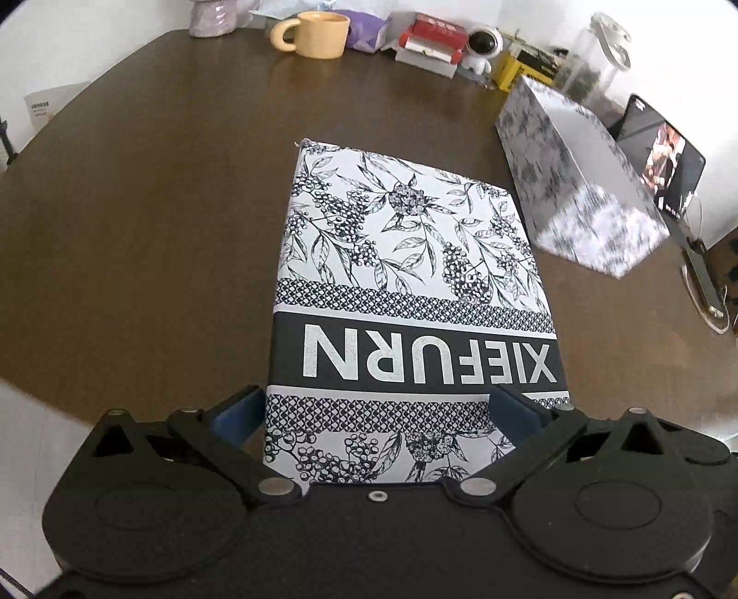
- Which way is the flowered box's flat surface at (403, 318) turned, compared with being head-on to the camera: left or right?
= right
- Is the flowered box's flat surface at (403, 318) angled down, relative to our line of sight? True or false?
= false
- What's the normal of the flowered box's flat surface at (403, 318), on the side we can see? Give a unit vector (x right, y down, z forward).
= x=0.25, y=-0.46, z=-0.85
